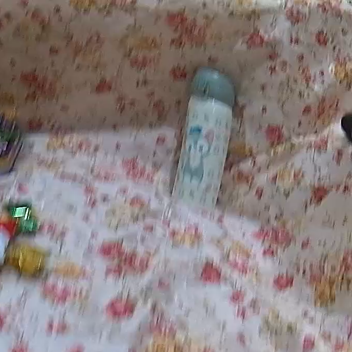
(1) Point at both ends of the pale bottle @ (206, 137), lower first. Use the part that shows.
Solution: (191, 206) and (216, 69)
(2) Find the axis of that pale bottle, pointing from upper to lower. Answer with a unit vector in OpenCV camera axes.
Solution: (-0.28, 0.96, 0.03)
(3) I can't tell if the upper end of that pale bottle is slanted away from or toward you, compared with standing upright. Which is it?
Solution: away
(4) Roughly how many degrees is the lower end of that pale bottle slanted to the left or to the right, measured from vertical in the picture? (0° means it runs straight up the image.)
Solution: 10° left
